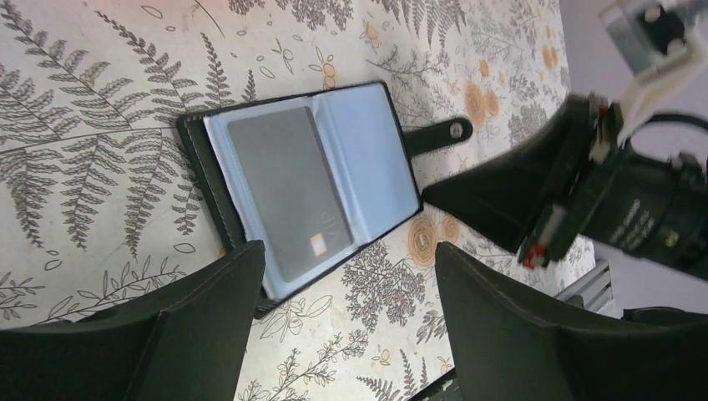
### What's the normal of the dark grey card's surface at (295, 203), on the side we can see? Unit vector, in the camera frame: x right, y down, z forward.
x=0.66, y=-0.11, z=-0.74

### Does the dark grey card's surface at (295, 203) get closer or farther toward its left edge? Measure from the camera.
closer

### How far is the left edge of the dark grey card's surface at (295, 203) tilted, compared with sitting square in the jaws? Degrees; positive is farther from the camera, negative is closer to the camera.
-41

